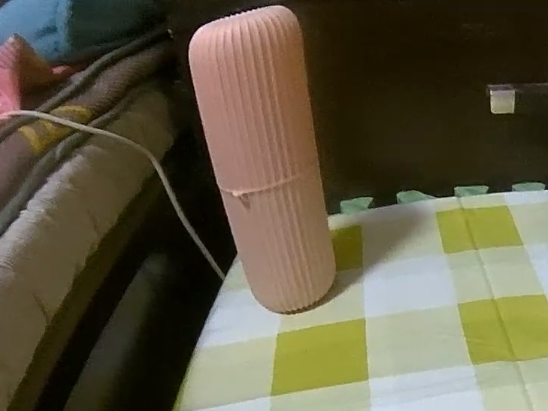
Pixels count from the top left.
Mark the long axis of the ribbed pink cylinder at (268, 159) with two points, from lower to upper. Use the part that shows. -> (303, 308) and (243, 12)
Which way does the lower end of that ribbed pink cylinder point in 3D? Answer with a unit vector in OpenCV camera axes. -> (0.23, 0.88, 0.42)
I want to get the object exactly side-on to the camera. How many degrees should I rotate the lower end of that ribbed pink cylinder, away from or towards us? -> Turn it towards us by 22°
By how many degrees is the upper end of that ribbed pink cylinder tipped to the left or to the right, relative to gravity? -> Right by 1°
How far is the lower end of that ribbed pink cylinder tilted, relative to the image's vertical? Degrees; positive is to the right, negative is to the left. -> 11
